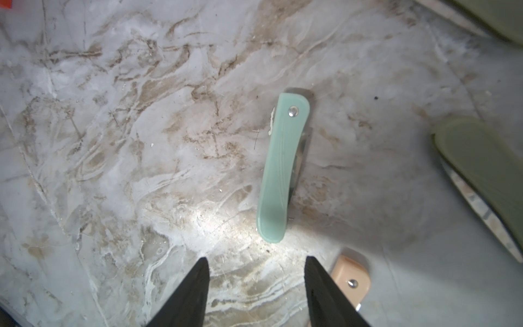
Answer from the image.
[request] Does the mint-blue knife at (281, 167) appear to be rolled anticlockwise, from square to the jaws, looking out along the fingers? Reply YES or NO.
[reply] NO
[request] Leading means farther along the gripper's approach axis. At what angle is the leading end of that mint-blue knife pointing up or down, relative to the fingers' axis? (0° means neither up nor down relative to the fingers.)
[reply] up by 71 degrees
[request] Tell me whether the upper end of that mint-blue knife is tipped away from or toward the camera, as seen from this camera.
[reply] toward
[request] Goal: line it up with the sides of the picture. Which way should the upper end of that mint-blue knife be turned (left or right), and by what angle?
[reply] turn it left by 12 degrees
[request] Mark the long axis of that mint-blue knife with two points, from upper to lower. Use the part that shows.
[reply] (297, 94) and (265, 241)
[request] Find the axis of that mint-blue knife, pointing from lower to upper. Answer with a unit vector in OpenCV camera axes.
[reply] [0.21, -0.97, -0.12]
